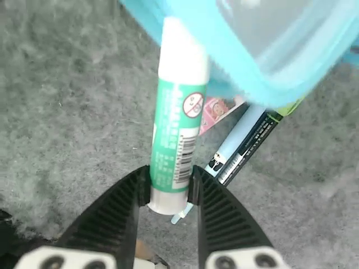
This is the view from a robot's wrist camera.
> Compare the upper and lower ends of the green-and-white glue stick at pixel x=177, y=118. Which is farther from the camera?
Lower.
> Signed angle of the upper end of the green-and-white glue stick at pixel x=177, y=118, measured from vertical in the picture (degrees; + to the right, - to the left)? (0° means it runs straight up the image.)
7
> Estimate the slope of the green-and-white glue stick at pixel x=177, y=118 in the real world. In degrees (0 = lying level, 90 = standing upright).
1°.
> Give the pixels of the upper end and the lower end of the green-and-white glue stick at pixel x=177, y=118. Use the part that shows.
x=189, y=18 and x=165, y=214
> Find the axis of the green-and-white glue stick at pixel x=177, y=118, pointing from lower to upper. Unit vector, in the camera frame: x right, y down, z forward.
[0.12, -0.92, -0.37]
